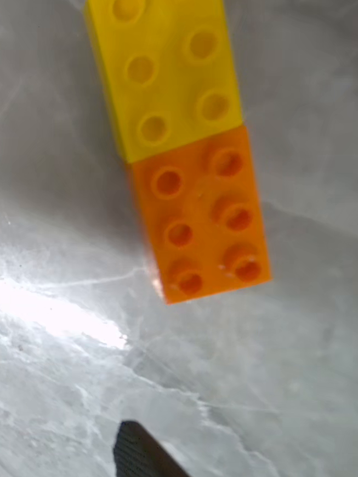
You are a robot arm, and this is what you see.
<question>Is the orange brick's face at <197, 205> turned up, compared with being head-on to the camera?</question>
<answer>no</answer>
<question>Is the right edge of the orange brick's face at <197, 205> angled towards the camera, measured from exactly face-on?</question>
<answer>no</answer>
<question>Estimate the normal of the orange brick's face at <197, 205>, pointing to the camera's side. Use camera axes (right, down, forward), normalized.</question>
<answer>(0.31, 0.30, -0.90)</answer>
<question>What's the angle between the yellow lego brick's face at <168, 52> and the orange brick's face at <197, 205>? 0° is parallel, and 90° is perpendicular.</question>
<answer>1 deg</answer>
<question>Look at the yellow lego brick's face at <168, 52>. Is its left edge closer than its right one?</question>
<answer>yes</answer>
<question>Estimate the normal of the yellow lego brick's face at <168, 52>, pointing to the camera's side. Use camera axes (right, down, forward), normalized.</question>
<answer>(0.30, 0.31, -0.90)</answer>
